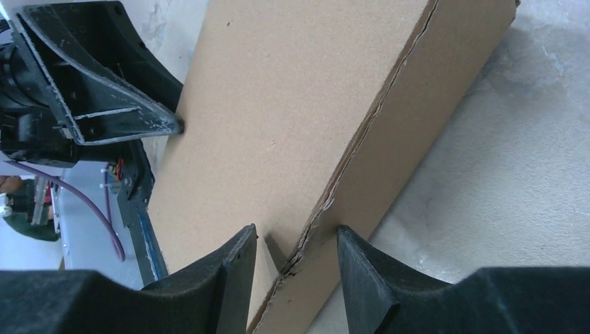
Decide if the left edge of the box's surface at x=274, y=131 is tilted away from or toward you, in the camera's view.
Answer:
Away from me.
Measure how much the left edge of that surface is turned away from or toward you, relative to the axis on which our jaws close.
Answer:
46° away from me.
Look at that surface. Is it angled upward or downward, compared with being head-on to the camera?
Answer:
Upward.
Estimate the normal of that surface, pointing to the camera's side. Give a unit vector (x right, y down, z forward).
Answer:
(-0.73, -0.07, -0.68)
